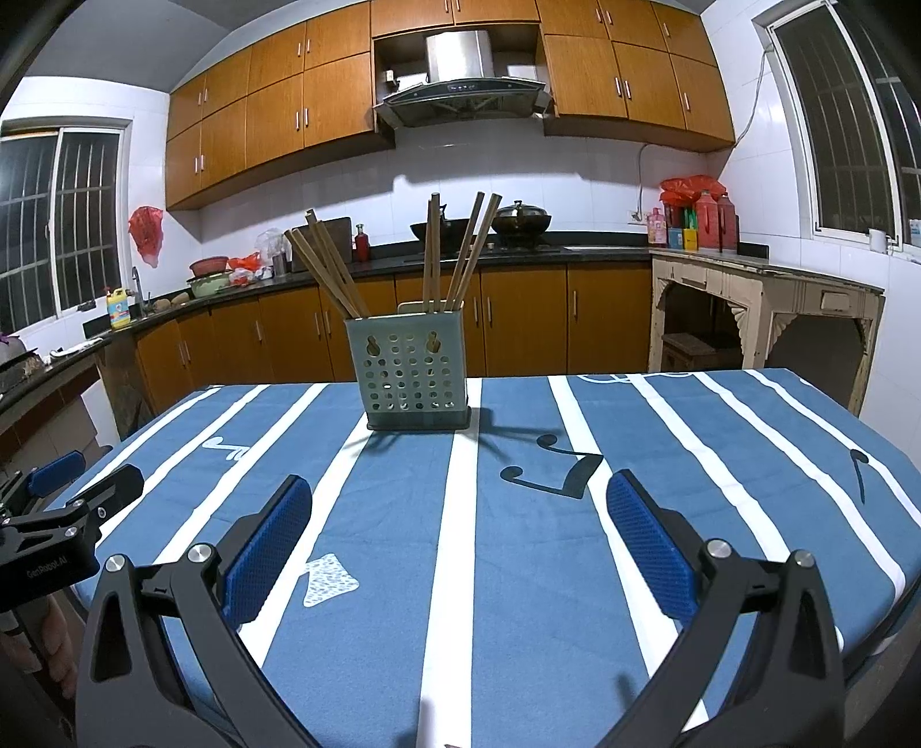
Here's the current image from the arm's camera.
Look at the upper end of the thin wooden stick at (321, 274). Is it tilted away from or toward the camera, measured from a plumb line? Toward
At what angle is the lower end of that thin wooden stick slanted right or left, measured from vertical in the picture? Right by 35 degrees
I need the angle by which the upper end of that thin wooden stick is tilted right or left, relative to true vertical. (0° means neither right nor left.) Left by 27 degrees
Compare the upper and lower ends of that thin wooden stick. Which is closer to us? Upper
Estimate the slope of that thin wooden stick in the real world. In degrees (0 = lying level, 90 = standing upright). 60 degrees
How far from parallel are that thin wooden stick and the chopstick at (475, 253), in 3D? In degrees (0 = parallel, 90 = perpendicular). 46 degrees
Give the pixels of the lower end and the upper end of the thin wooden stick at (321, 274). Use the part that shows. (354, 320) and (289, 228)
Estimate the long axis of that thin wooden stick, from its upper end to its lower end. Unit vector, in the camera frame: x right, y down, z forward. x=0.37, y=0.64, z=0.68
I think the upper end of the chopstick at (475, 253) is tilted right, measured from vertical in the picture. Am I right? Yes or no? Yes
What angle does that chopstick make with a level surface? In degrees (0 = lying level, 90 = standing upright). 67 degrees
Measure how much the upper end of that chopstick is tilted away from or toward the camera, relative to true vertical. Toward by 3 degrees
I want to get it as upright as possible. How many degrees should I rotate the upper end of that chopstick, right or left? Turn it left by 23 degrees
